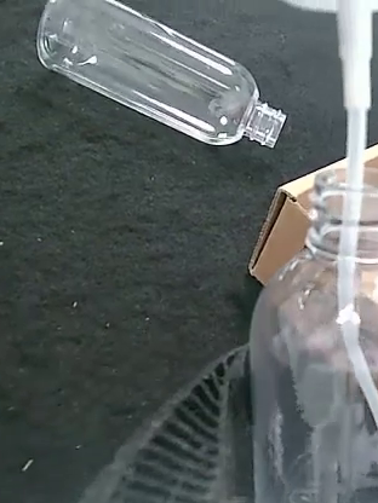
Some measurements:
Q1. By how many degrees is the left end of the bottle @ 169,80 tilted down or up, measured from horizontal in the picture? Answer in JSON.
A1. {"direction": "up", "degrees": 25}

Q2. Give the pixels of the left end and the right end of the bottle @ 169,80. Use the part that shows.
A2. 40,21 and 279,131

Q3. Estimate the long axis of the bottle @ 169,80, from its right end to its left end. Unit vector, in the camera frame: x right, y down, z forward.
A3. (-0.93, -0.36, 0.01)

